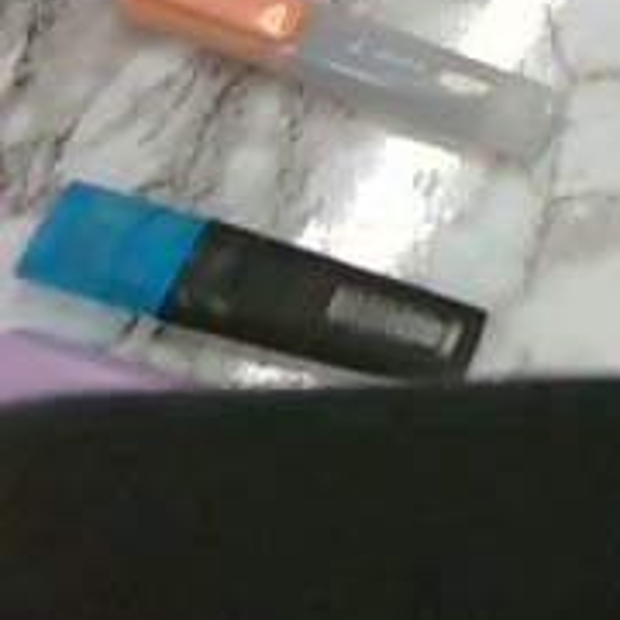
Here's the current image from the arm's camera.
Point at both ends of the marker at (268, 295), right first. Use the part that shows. (470, 357) and (40, 227)
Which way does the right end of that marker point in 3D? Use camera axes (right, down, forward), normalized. x=0.93, y=0.37, z=-0.05
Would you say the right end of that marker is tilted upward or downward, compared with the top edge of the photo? down
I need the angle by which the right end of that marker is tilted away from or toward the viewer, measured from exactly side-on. 4 deg toward
